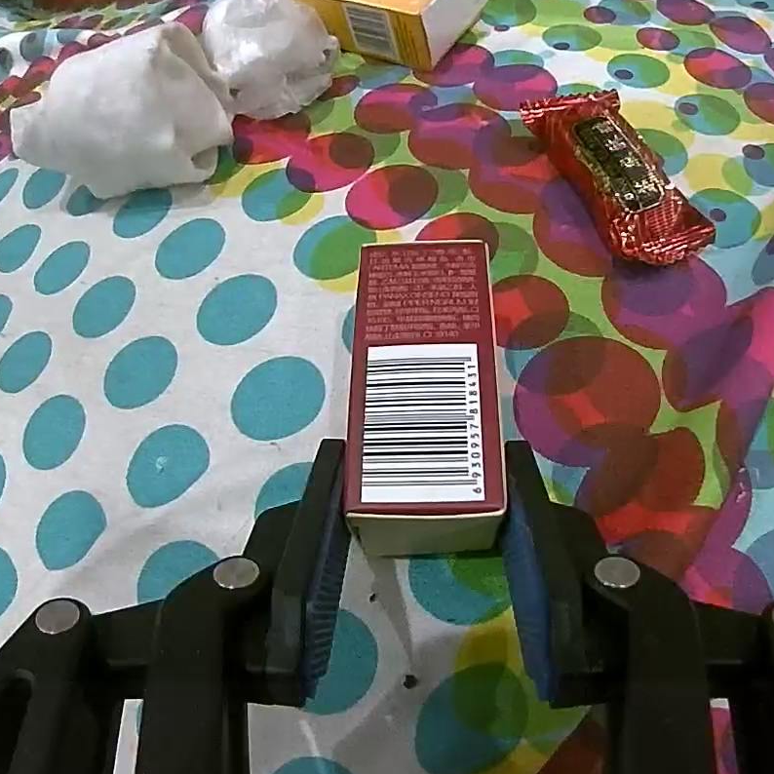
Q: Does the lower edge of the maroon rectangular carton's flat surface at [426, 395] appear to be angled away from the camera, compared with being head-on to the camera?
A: Nope.
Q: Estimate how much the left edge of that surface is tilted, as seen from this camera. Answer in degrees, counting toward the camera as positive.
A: -2
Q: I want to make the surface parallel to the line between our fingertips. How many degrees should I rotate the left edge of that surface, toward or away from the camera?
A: Turn it toward the camera by 2 degrees.
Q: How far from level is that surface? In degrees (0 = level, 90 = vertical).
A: 5 degrees.
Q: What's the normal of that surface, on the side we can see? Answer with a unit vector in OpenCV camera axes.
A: [-0.09, -0.45, -0.89]
